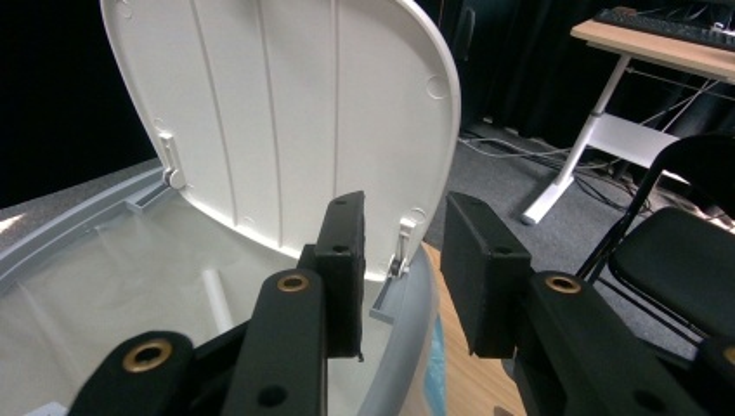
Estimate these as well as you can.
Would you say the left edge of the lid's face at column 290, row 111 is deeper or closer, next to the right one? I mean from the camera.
Deeper
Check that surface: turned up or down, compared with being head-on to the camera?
Down
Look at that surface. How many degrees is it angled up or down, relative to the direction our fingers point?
Down by 23 deg
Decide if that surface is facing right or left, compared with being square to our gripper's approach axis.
Left
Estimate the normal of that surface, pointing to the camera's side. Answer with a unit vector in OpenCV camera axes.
[-0.40, 0.59, -0.70]
